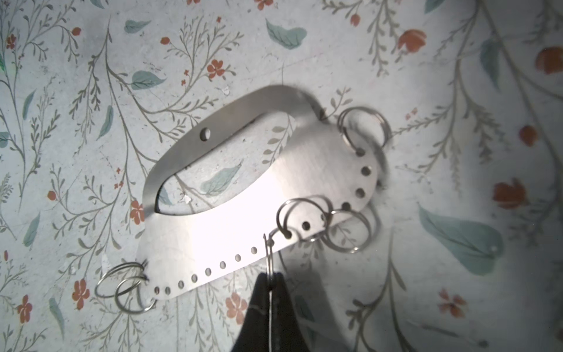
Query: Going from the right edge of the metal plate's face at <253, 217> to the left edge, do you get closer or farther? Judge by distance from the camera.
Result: Farther
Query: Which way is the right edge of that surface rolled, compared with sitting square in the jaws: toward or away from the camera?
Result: Toward the camera
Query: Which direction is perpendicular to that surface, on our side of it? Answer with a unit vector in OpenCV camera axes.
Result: x=-0.28, y=-0.10, z=-0.95
